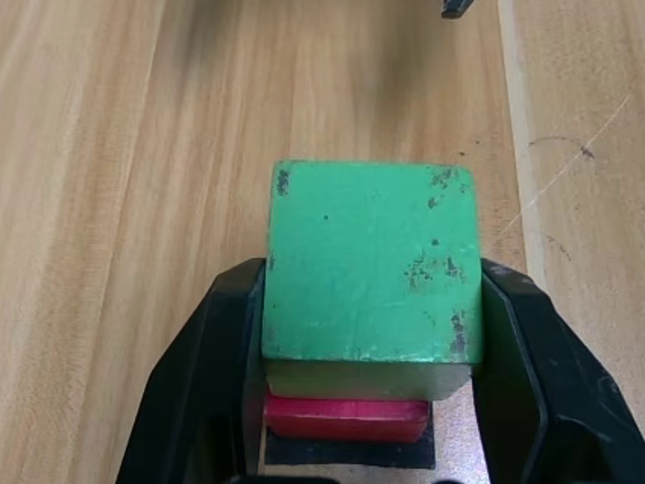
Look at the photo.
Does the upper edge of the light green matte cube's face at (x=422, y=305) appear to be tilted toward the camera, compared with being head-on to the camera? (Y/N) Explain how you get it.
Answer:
Normal (right, down, forward): (0.05, -0.50, -0.86)
Result: N
